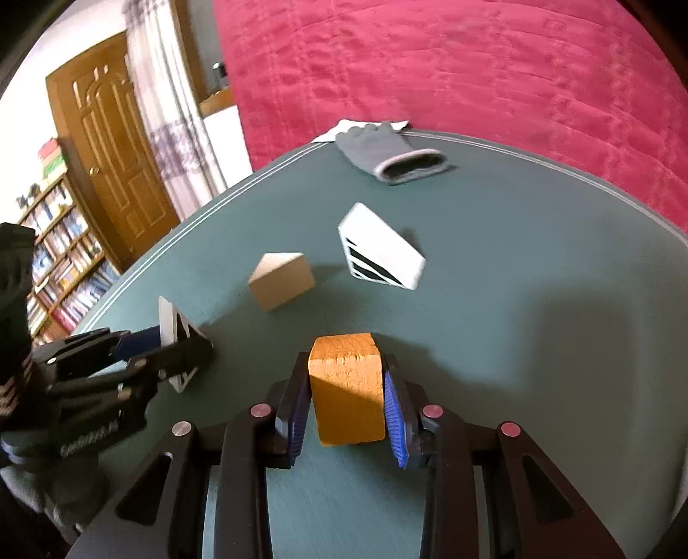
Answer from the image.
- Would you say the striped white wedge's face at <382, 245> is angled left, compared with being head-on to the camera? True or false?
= False.
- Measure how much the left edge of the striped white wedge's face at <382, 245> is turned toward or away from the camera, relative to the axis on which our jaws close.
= Toward by 27 deg.
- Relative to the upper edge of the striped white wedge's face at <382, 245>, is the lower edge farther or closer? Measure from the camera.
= Closer.
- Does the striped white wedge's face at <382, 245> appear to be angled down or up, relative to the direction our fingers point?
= Up.
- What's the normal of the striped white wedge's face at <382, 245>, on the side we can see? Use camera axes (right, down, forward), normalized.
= [0.46, -0.31, -0.83]
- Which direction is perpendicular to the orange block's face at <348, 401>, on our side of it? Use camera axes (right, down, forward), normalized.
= [-0.02, 0.01, -1.00]
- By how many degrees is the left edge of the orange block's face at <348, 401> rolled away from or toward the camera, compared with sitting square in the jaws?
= Away by 1 deg.
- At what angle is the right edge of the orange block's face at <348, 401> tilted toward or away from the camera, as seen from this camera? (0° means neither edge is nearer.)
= 0 deg.
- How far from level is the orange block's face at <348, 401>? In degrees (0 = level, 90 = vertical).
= 45 deg.
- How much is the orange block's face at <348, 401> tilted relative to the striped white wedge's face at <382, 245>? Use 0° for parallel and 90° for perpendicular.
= 35 deg.
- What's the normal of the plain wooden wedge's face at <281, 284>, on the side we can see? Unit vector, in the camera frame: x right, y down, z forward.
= [0.48, 0.58, -0.66]
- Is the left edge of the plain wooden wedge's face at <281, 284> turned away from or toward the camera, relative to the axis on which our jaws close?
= Toward.
